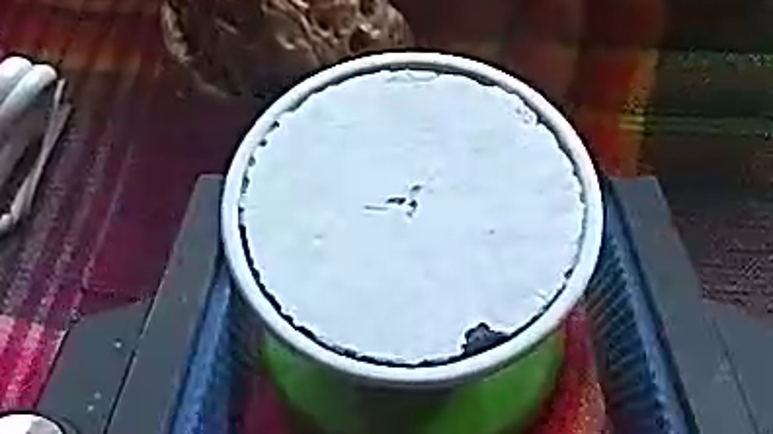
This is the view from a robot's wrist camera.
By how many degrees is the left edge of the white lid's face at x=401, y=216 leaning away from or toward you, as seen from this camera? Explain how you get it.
Normal (right, down, forward): x=-0.06, y=-0.40, z=-0.91
Result: Away by 3°.
